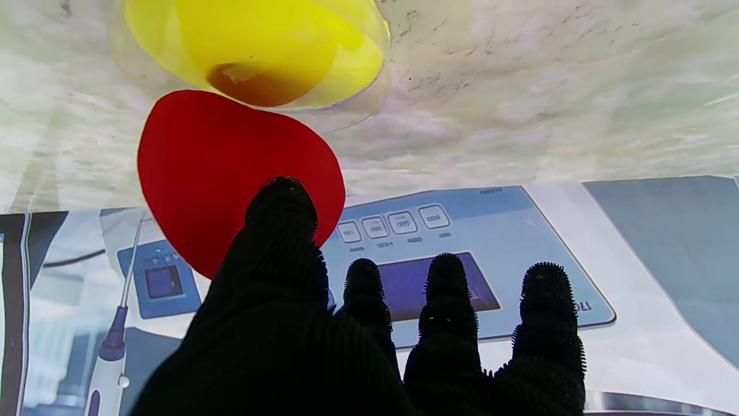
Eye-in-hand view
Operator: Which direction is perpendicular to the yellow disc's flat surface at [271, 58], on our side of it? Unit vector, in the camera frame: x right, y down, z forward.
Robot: (0.02, 0.98, -0.18)
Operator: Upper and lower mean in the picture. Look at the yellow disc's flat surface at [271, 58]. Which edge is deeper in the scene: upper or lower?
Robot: lower
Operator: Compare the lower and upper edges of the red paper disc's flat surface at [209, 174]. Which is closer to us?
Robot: lower
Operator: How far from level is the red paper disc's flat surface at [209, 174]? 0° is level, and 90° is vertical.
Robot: 85 degrees
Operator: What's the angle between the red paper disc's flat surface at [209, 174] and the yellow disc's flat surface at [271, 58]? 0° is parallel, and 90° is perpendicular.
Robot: 86 degrees
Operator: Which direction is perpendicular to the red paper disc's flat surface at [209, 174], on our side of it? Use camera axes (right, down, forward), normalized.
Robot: (0.51, -0.09, -0.85)
